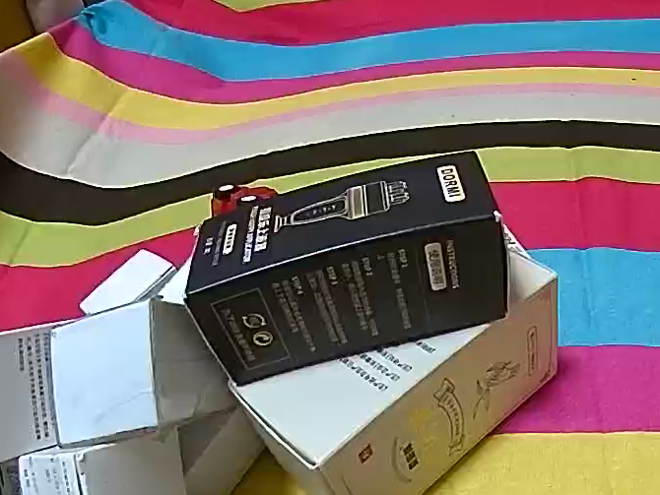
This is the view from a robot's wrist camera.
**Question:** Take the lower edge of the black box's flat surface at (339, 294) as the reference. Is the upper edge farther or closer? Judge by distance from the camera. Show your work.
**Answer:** Normal (right, down, forward): [0.04, 0.54, -0.84]
Result: closer

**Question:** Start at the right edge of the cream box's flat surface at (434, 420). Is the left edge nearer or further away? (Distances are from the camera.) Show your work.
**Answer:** Normal (right, down, forward): [0.55, 0.32, -0.77]
Result: nearer

